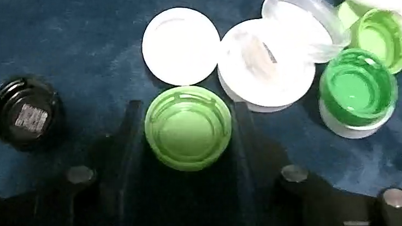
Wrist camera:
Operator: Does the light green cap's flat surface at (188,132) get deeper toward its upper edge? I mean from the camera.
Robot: Yes
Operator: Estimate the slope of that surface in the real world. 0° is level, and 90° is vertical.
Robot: 6 degrees
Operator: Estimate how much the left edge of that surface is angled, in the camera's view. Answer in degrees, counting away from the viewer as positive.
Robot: 2
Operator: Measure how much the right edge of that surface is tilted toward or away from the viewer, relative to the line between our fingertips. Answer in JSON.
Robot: {"direction": "toward", "degrees": 3}
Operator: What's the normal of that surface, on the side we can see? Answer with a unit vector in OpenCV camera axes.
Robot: (0.00, -0.23, -0.97)
